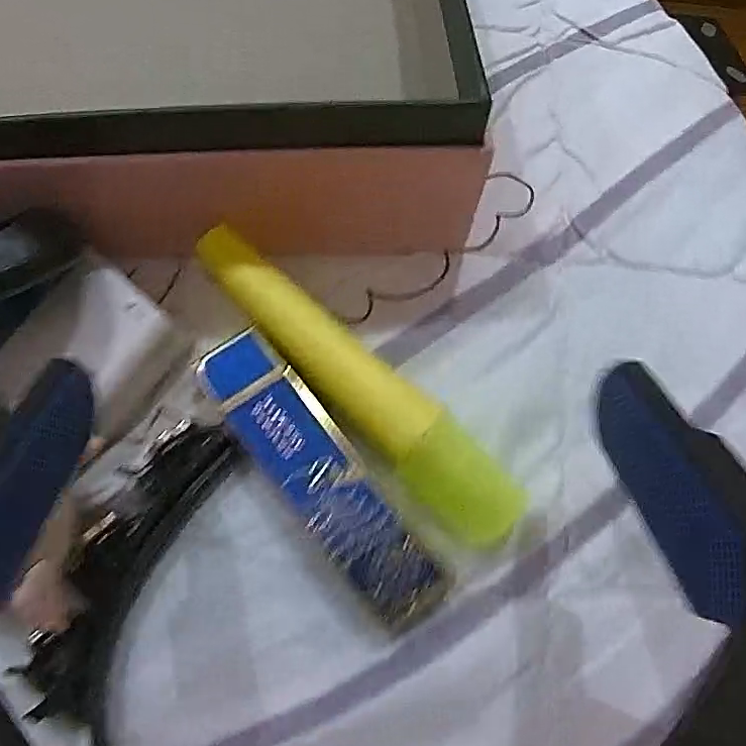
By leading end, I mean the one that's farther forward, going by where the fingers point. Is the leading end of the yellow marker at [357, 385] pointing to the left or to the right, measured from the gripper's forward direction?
left
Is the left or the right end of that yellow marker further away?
left
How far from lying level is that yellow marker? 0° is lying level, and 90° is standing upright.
0 degrees
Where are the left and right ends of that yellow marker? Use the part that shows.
[204, 235] and [516, 526]
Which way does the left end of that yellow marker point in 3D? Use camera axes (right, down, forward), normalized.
(-0.72, -0.67, 0.18)
